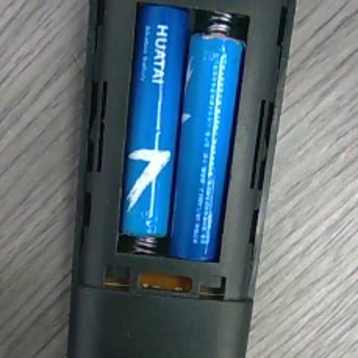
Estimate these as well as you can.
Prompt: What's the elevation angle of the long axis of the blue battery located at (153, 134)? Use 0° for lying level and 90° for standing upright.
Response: 4 degrees

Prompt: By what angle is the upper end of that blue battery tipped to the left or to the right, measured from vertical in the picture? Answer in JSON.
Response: {"direction": "right", "degrees": 4}

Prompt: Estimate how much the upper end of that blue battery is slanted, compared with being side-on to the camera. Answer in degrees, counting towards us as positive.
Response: -8

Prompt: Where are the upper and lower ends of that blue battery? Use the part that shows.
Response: (162, 5) and (145, 248)

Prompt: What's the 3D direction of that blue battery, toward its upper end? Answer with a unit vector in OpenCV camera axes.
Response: (0.08, -0.99, 0.07)

